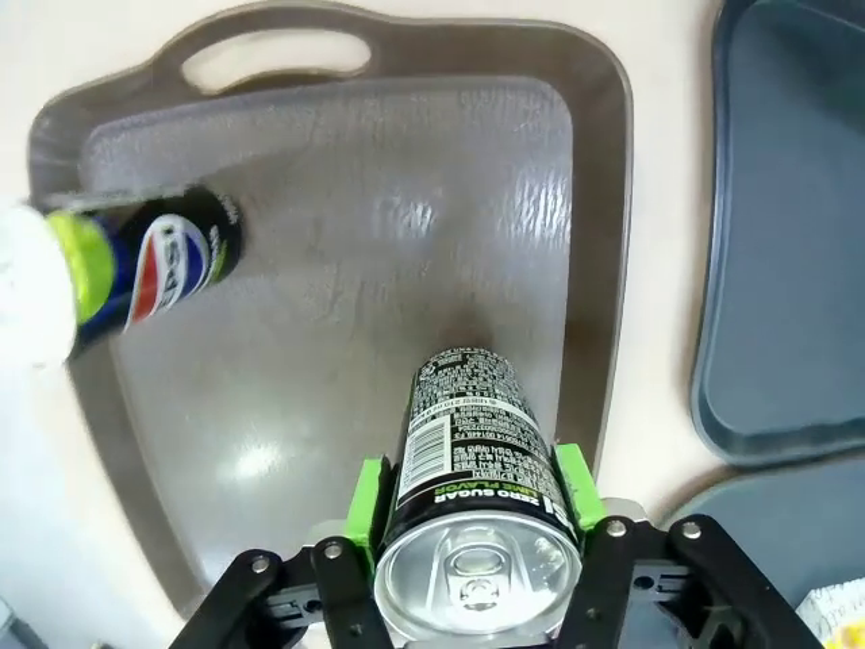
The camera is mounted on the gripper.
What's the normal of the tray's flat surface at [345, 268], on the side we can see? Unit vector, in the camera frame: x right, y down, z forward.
(-0.06, 0.36, -0.93)
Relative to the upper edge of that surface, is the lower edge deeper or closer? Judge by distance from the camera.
Deeper.
